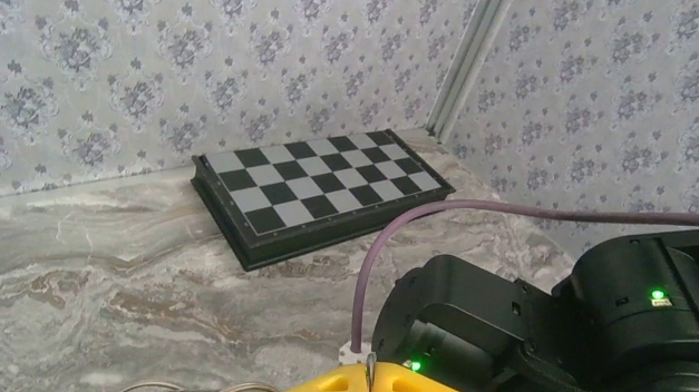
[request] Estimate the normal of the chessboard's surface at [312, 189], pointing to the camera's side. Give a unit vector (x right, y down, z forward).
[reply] (0.26, -0.75, -0.61)
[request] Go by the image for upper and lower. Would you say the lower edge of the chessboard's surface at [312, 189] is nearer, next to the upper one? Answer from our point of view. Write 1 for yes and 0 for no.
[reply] 1
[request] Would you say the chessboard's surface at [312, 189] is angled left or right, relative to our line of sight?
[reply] right
